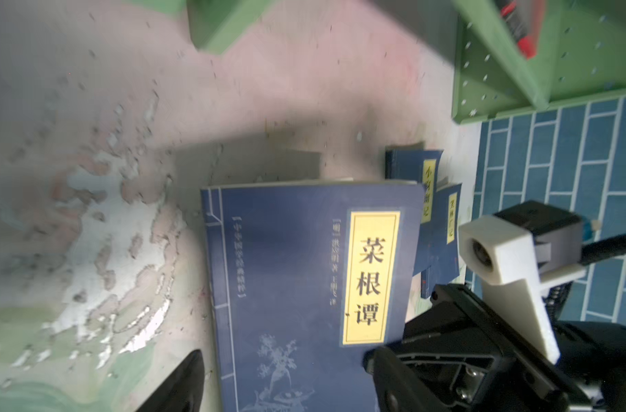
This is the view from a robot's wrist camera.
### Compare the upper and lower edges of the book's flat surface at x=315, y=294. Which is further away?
The lower edge

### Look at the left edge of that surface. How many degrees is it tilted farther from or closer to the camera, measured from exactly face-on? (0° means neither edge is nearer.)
Closer to the camera by 12°

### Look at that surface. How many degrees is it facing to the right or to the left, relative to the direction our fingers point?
To the right by 4°

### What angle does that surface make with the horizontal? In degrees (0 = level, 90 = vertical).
36°

